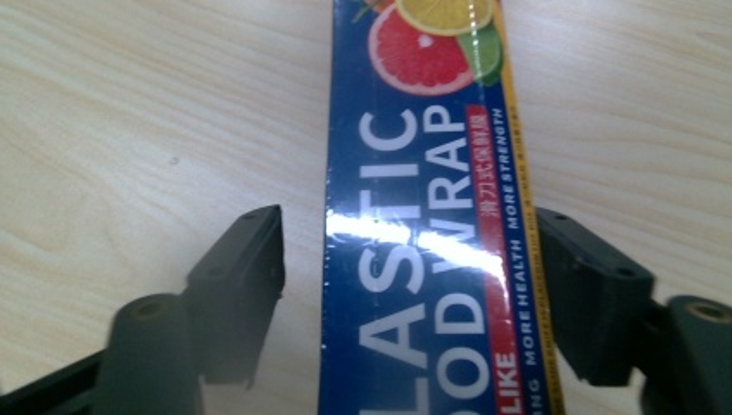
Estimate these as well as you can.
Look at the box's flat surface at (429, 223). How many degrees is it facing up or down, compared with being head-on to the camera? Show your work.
Normal (right, down, forward): [-0.04, -0.32, -0.95]
Result: 16 deg up.
